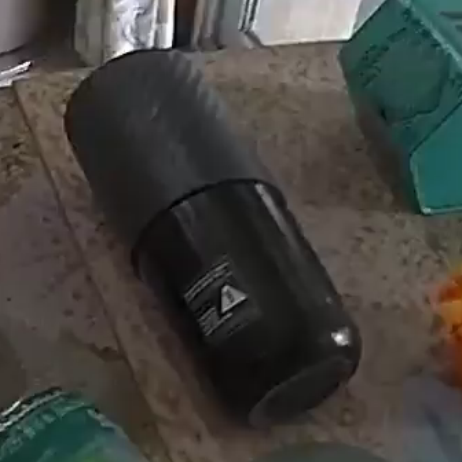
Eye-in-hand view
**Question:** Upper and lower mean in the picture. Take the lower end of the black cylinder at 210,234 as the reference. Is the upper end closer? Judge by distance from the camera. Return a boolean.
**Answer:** false

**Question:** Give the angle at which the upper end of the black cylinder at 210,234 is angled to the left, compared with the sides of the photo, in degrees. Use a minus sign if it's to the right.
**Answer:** 30

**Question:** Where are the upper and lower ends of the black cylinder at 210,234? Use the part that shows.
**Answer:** 107,62 and 310,408

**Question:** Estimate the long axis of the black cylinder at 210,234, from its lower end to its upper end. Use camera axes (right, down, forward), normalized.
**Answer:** x=-0.45, y=-0.75, z=0.49

